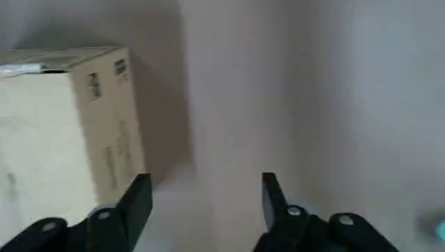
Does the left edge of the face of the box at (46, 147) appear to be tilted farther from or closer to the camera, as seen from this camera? Farther from the camera
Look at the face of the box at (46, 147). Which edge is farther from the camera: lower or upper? The lower edge
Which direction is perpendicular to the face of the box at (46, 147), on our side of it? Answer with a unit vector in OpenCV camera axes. x=-0.09, y=0.43, z=-0.90
